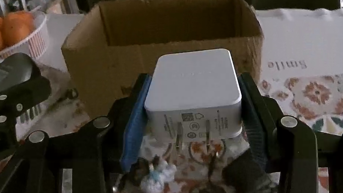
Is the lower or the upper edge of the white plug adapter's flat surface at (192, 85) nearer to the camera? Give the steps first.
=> Normal (right, down, forward): x=-0.15, y=-0.73, z=-0.67
Result: the lower edge
